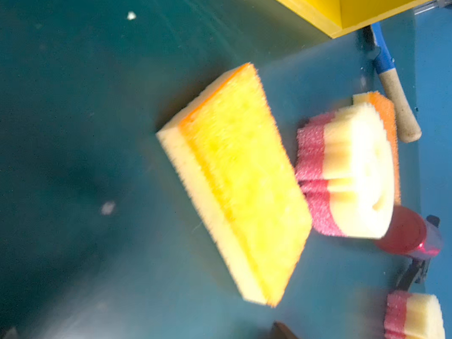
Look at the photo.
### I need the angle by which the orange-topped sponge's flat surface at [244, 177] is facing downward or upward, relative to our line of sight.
5 degrees up

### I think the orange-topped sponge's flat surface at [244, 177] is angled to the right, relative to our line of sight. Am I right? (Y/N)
Y

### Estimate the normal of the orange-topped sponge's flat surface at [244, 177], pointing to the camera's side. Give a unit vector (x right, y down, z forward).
x=0.78, y=-0.06, z=-0.62

